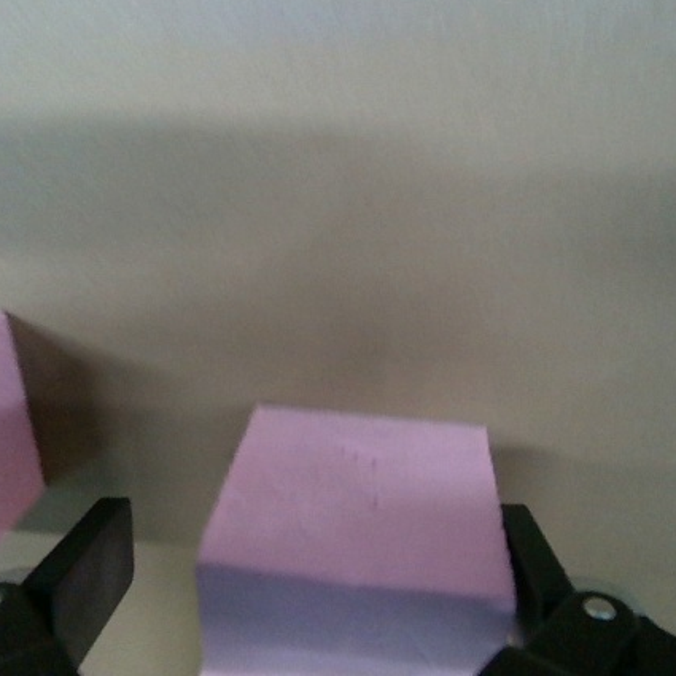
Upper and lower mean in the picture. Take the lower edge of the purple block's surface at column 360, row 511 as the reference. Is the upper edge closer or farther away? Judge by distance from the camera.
farther away
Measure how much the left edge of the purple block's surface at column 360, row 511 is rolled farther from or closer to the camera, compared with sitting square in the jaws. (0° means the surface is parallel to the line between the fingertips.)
5 degrees closer
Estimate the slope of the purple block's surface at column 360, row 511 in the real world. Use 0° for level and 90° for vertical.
84 degrees
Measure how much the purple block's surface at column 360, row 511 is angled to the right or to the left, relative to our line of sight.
6 degrees right
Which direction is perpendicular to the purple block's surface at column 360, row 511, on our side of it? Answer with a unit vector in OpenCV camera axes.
[0.05, -0.86, -0.51]
